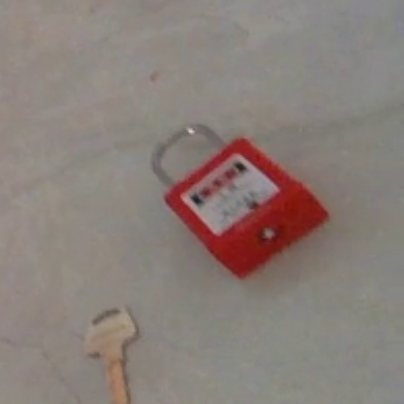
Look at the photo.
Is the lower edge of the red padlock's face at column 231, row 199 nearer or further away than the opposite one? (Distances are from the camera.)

Nearer

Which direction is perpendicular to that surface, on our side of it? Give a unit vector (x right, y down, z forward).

(-0.50, -0.57, -0.65)

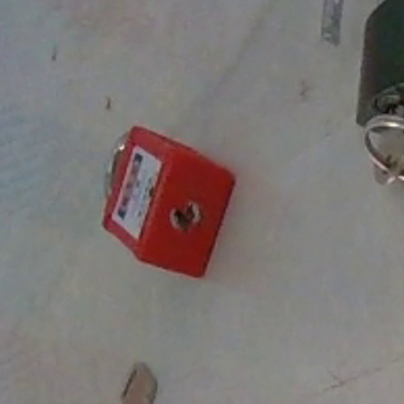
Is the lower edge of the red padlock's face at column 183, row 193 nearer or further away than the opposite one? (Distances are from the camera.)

Further away

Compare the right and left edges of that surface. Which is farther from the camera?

Right

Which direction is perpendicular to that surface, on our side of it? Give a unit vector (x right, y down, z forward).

(0.27, 0.18, -0.95)

